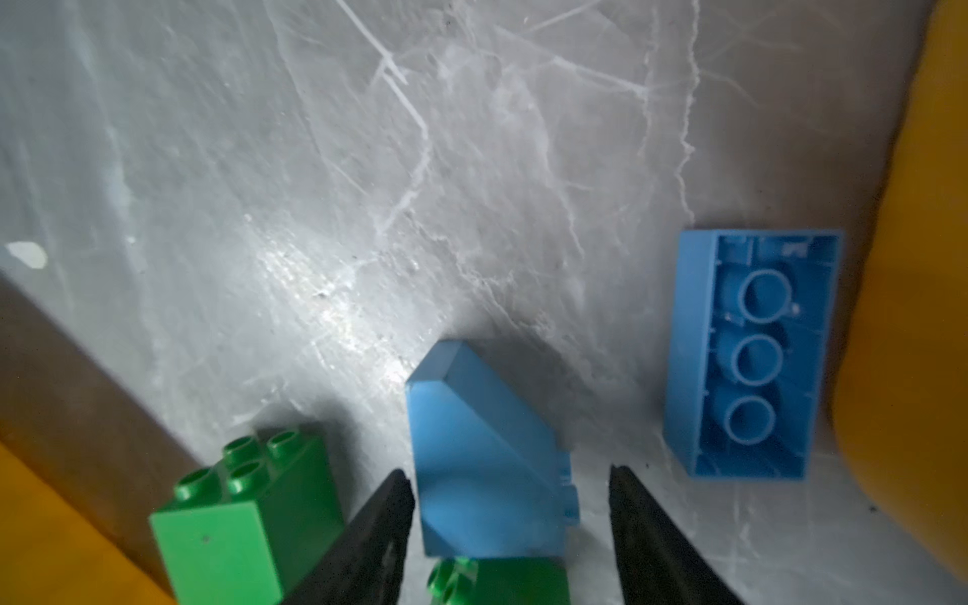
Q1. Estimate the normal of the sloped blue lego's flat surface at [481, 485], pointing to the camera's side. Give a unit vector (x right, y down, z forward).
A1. x=-0.07, y=0.15, z=-0.99

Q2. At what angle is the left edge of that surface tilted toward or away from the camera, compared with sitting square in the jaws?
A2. 1 degree away.

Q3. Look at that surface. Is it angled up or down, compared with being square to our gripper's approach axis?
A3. Up.

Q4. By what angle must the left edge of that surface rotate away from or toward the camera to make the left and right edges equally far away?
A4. Turn it 5 degrees toward the camera.

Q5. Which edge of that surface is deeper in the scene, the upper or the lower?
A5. Lower.

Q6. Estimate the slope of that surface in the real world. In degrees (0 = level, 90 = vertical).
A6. 3 degrees.

